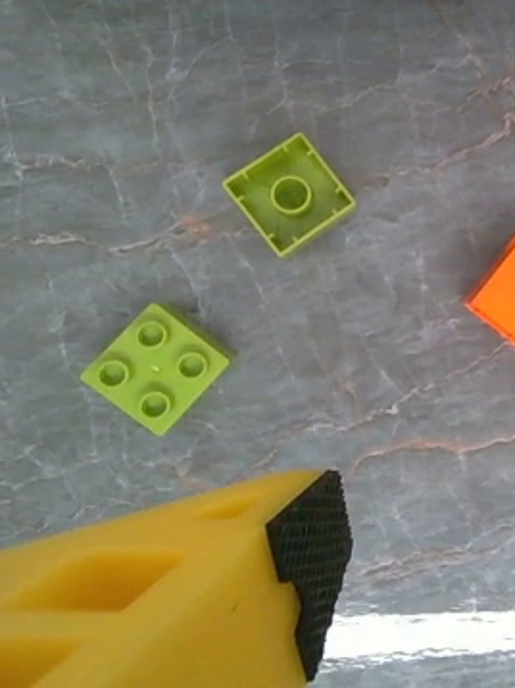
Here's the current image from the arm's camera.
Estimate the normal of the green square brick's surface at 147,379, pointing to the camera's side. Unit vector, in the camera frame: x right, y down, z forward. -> (-0.09, 0.04, -0.99)
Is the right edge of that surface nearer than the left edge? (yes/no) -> yes
